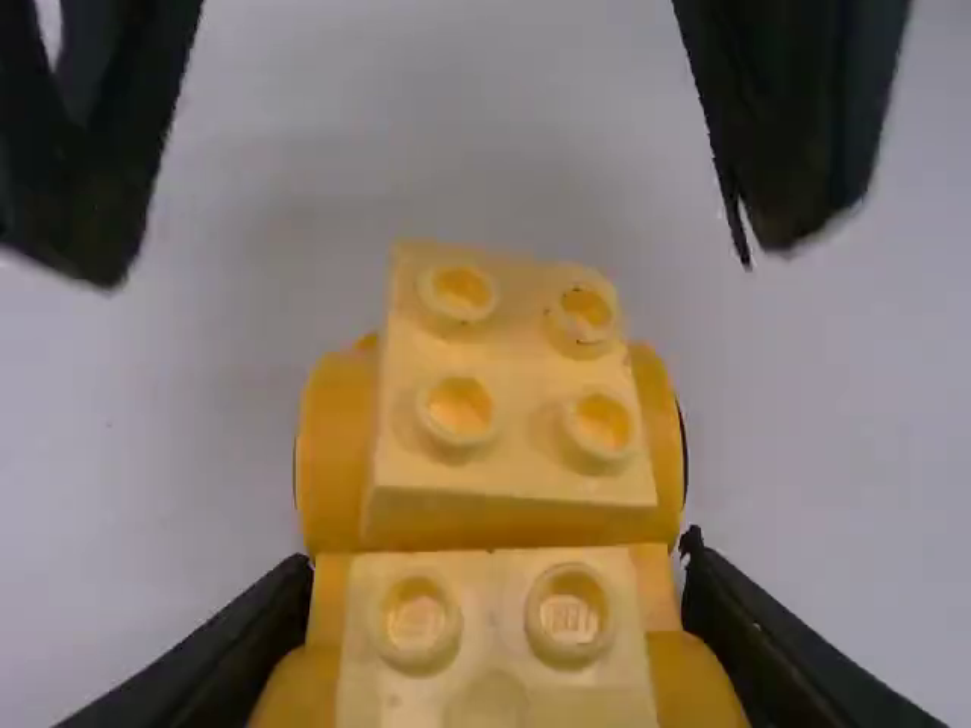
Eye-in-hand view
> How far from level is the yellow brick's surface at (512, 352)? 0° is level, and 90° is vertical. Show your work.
Normal (right, down, forward): x=0.15, y=-0.45, z=-0.88
Up: x=-0.01, y=-0.57, z=-0.82
Result: 12°
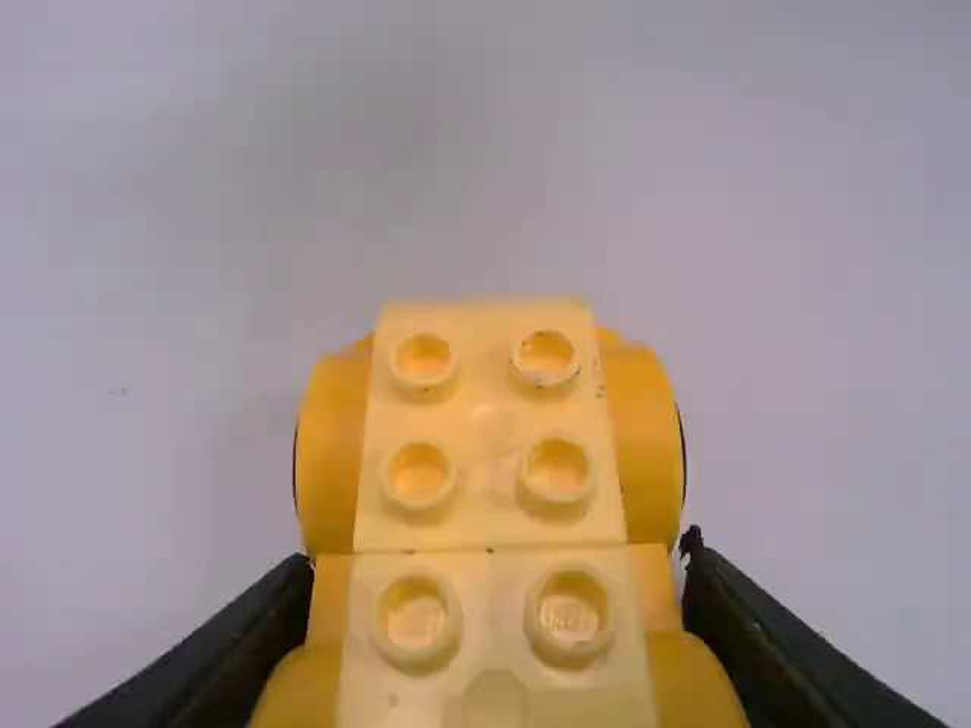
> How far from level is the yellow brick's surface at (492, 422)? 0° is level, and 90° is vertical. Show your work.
Normal (right, down, forward): x=0.03, y=-0.51, z=-0.86
Up: x=-0.08, y=-0.57, z=-0.82
Result: 7°
